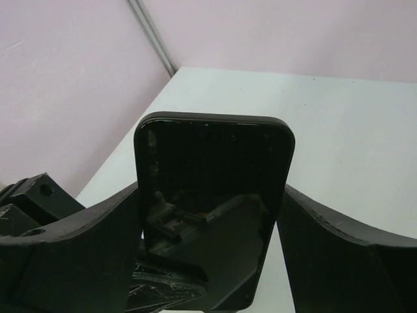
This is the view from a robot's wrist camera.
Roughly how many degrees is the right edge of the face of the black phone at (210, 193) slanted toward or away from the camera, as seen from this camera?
1° away
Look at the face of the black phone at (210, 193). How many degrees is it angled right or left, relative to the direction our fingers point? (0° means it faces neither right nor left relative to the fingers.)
1° right
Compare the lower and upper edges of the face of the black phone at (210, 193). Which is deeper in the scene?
lower
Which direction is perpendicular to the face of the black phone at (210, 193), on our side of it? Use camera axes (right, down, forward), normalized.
[0.00, 0.47, -0.88]
